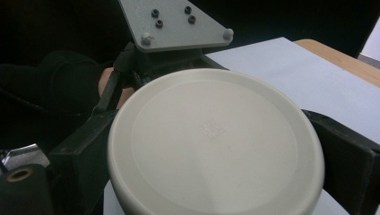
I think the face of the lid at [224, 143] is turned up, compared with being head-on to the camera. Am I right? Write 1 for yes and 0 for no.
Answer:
1
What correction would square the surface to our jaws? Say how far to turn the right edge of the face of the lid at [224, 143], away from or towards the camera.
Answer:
turn it towards the camera by 1°
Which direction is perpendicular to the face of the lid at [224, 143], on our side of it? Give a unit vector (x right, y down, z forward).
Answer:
[0.03, -0.65, -0.76]
